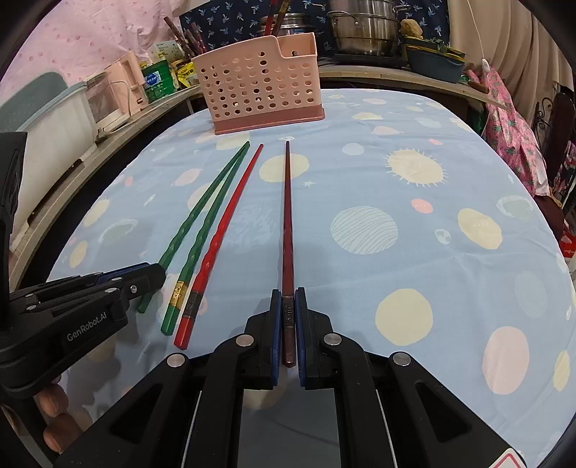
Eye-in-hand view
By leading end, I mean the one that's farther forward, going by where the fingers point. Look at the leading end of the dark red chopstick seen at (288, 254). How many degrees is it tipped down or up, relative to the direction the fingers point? 34° up
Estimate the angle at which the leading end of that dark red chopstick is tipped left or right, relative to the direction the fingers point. 1° left
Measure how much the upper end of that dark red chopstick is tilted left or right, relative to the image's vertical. 0°
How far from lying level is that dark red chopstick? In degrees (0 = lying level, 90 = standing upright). 2°
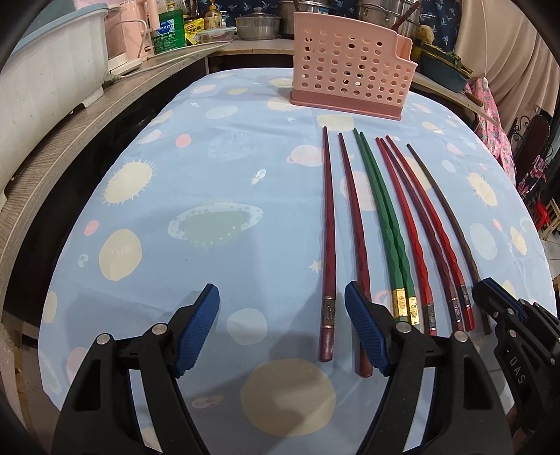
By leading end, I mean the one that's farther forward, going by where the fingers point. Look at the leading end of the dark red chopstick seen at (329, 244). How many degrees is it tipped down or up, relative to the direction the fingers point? 40° up
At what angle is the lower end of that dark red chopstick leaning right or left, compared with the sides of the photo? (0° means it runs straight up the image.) 0°
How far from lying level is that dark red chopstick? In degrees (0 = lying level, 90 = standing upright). 0°
